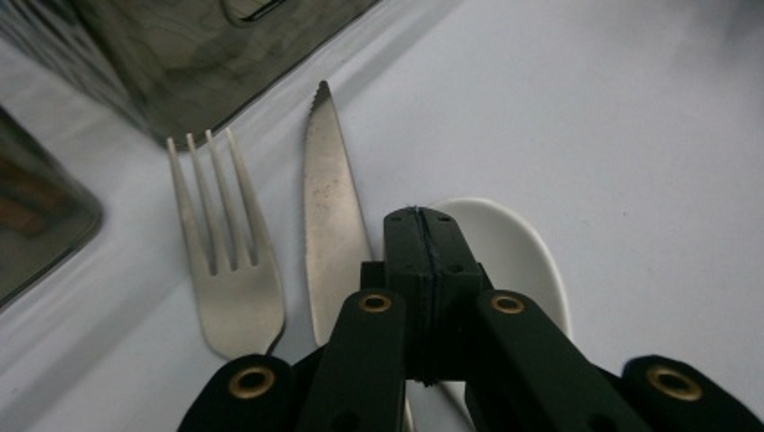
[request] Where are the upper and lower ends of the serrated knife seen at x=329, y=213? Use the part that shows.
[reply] x=321, y=81 and x=337, y=343
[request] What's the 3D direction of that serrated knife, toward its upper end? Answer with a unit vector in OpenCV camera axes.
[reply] x=-0.11, y=-0.88, z=0.46
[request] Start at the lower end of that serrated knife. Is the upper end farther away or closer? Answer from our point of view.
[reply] Farther away.
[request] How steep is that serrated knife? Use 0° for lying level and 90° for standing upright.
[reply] 0 degrees.
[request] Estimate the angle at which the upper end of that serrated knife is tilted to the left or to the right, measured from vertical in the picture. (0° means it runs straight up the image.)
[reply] Left by 3 degrees.
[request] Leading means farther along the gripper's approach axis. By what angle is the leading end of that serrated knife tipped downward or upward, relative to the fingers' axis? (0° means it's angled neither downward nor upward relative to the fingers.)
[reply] Up by 45 degrees.
